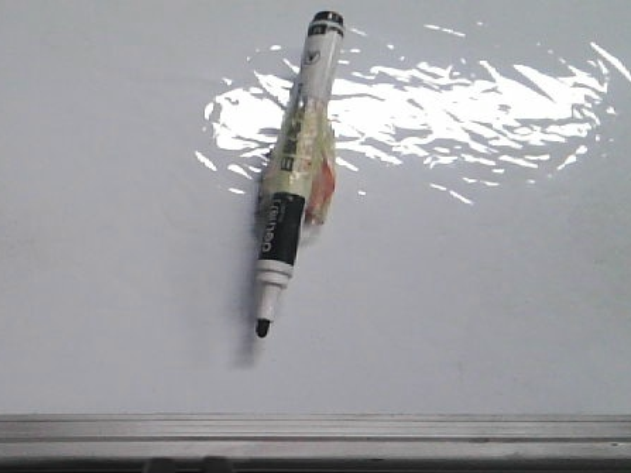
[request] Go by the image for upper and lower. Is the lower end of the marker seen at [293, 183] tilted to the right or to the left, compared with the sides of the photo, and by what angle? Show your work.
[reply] Ends: lower [261, 337]; upper [330, 11]
Result: 12 degrees left
